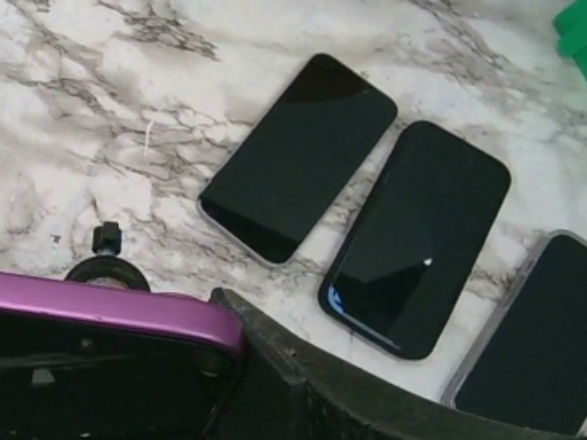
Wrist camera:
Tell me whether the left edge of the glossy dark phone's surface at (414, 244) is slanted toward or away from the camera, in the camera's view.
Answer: Toward the camera
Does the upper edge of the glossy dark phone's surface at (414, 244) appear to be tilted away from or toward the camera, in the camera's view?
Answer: Away from the camera
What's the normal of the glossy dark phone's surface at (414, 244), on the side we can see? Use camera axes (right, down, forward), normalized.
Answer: (0.33, -0.26, -0.91)
